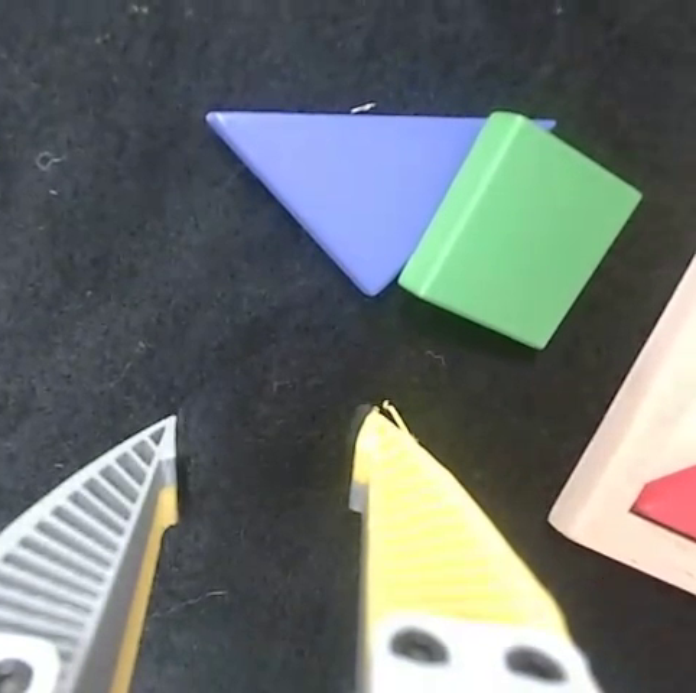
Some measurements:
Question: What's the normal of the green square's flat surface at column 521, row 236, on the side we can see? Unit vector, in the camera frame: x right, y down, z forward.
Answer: (0.28, 0.29, -0.91)

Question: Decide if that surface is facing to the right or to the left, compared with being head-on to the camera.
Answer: right

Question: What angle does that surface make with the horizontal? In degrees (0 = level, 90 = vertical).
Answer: 7°

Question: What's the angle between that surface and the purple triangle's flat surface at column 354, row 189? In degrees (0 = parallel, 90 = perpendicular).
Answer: 9°

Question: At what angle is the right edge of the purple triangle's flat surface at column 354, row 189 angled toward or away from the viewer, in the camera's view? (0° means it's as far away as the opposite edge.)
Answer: away by 8°

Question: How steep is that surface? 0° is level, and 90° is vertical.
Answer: 3°

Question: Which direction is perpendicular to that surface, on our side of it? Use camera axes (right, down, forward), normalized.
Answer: (0.14, 0.24, -0.96)

